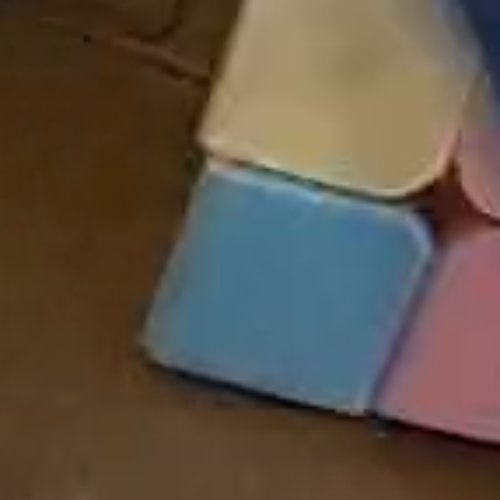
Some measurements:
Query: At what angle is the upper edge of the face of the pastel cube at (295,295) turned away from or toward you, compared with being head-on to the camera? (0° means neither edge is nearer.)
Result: Toward me by 11 deg
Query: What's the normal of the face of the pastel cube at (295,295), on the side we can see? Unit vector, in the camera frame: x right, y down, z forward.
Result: (-0.12, 0.17, -0.98)
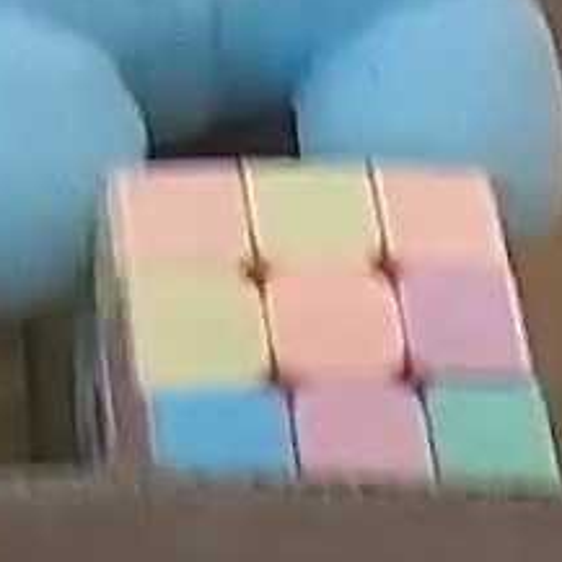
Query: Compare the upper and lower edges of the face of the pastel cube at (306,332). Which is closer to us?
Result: The lower edge
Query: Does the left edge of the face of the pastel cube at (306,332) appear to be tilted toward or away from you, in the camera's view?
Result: Toward me
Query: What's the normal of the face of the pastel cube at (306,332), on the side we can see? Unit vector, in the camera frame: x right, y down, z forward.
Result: (0.20, -0.61, -0.76)
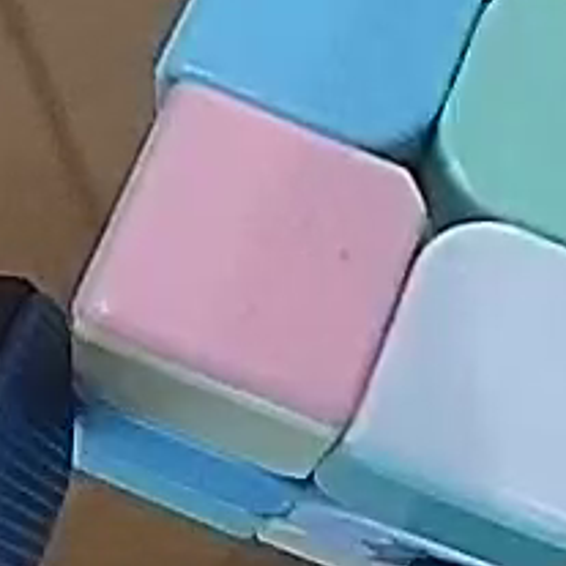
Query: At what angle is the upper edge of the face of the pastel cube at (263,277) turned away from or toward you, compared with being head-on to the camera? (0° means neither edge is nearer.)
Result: Away from me by 22 deg
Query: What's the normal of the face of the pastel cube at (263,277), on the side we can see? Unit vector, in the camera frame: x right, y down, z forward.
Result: (0.14, -0.37, -0.92)
